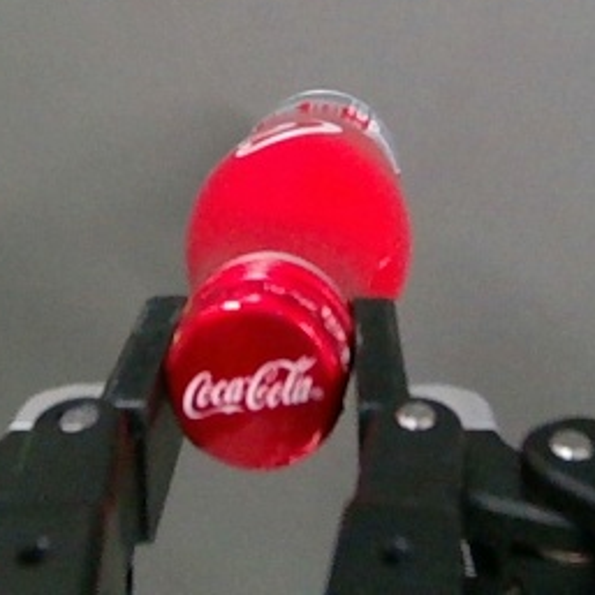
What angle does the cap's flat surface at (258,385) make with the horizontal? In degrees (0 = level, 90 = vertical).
2 degrees
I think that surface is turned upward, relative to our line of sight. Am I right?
No
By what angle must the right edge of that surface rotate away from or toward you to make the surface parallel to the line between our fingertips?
0 degrees
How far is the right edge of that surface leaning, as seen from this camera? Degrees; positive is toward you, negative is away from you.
4
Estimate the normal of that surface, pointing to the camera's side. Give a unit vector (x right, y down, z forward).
(-0.03, 0.39, -0.92)
